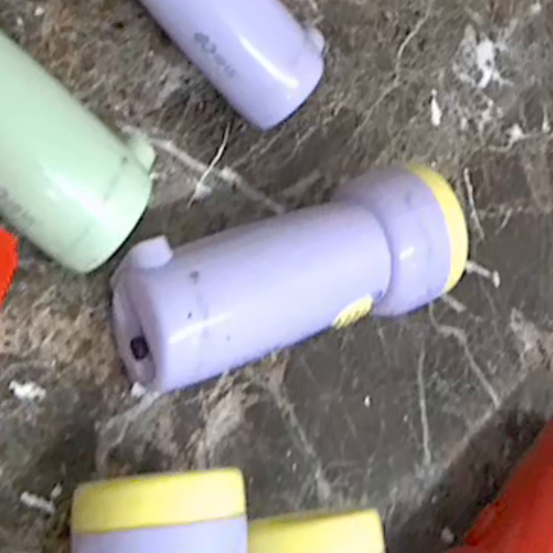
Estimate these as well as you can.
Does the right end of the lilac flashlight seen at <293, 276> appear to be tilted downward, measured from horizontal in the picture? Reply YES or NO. NO
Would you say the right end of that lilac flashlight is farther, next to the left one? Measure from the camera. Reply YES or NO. YES
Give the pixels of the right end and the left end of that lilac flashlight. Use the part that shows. <463, 212> and <115, 342>
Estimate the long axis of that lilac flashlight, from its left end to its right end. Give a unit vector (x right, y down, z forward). [0.80, -0.26, 0.54]
